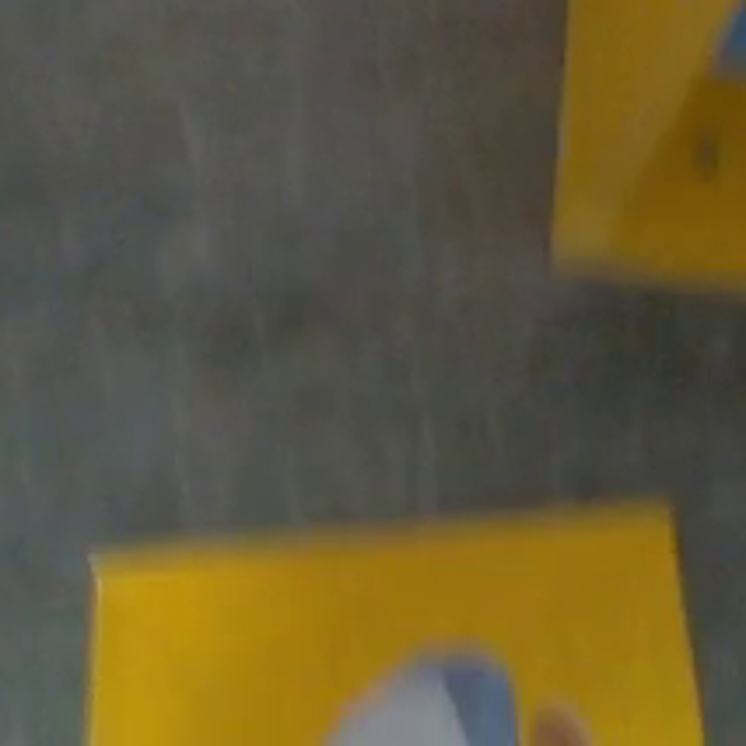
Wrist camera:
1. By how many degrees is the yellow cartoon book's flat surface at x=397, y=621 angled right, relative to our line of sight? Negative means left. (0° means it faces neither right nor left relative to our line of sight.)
1
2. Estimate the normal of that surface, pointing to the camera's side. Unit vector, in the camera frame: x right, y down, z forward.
x=0.00, y=-0.23, z=-0.97
